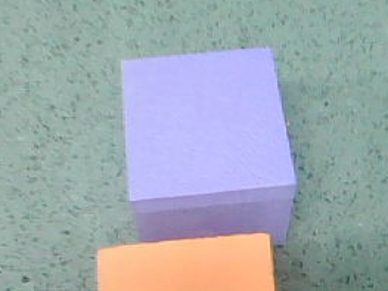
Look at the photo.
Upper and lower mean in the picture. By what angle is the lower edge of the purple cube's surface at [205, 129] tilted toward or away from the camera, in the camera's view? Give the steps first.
Normal (right, down, forward): [-0.06, -0.45, -0.89]
Result: 28° toward.
